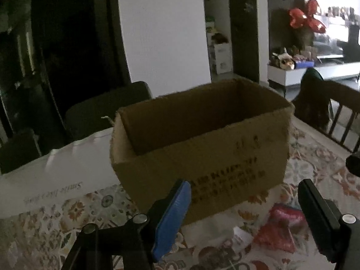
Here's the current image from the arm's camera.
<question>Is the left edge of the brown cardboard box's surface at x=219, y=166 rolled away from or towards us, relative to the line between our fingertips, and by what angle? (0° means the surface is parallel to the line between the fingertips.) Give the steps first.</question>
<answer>Normal (right, down, forward): [0.21, 0.51, -0.84]
Line between the fingertips: [0.95, 0.01, -0.32]
Result: 28° towards</answer>
